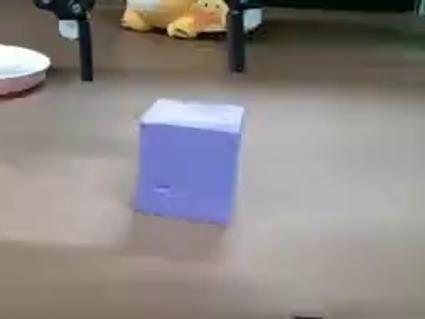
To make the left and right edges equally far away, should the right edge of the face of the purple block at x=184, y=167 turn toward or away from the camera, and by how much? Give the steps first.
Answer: Normal (right, down, forward): [-0.08, 0.37, -0.93]
Result: Turn it away from the camera by 7°.
